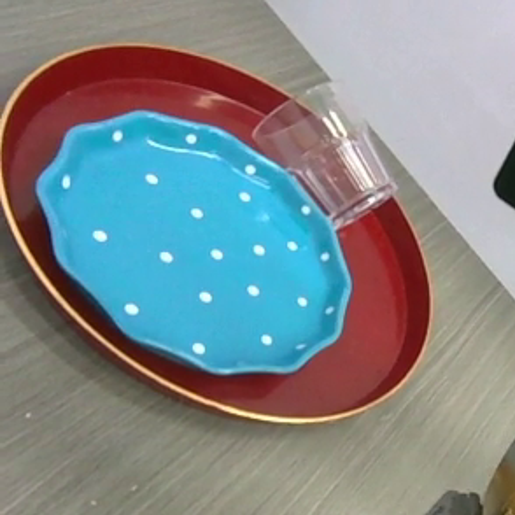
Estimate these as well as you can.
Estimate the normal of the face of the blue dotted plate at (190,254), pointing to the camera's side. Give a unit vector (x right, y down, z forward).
x=0.42, y=-0.52, z=-0.74
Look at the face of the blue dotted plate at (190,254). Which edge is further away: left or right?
Right.
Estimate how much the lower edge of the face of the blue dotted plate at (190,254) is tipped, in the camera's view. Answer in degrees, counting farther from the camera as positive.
-34
